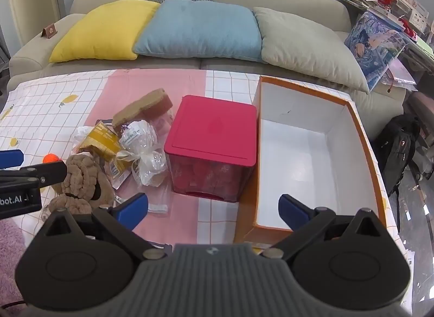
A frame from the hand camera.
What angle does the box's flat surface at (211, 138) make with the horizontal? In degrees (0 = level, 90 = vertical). 1 deg
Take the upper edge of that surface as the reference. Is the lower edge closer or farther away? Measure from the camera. closer
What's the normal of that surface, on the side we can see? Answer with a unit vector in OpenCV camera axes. x=0.09, y=-0.55, z=-0.83
